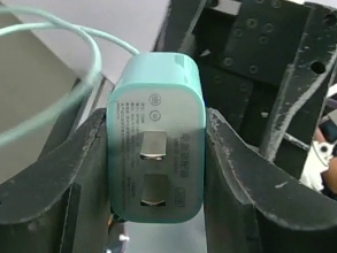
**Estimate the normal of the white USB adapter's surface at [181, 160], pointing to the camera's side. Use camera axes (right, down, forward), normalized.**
x=-0.01, y=0.30, z=-0.95

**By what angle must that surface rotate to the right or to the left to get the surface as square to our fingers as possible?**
turn it to the right by 2 deg

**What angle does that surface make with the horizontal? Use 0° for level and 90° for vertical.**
73 deg

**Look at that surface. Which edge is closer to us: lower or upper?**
the upper edge

